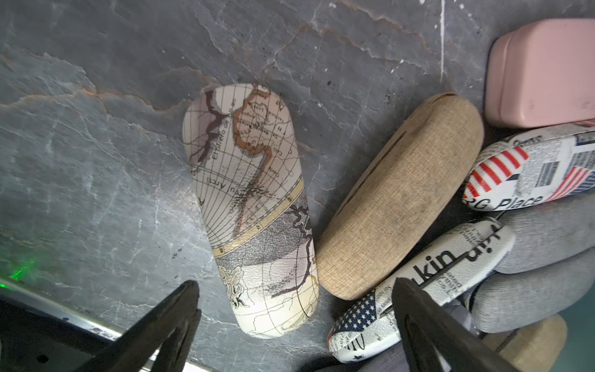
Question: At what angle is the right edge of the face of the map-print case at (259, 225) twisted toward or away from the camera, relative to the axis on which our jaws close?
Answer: 17 degrees away from the camera

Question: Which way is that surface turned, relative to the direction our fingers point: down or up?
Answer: Up

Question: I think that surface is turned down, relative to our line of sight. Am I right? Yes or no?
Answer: Yes

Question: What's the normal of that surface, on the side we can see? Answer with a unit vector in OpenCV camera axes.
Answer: [0.29, 0.23, -0.93]

